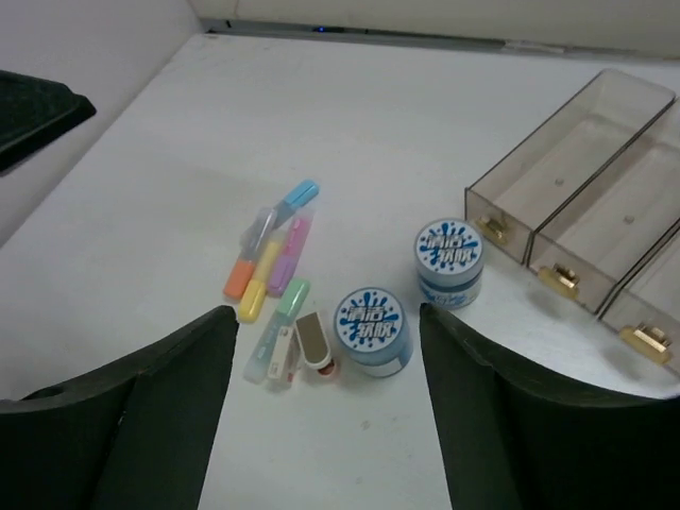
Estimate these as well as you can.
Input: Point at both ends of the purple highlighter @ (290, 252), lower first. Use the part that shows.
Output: (273, 296) and (308, 208)
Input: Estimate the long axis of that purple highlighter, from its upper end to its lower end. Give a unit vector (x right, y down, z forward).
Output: (-0.27, 0.83, -0.49)
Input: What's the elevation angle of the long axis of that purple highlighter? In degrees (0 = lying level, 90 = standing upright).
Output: 3 deg
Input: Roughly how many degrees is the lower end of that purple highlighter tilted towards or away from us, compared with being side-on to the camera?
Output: towards us by 28 deg
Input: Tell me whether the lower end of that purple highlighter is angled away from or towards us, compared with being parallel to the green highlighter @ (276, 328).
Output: towards us
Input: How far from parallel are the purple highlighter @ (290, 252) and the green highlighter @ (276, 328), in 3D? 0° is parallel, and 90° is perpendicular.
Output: 13 deg
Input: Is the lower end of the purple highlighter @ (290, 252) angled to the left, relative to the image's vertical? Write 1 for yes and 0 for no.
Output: 1
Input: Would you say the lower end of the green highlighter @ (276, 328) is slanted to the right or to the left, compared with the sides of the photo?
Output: to the left
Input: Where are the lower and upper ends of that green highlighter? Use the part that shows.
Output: (247, 380) and (303, 278)
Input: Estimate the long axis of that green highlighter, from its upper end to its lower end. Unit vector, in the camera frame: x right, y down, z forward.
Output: (-0.44, 0.83, -0.34)
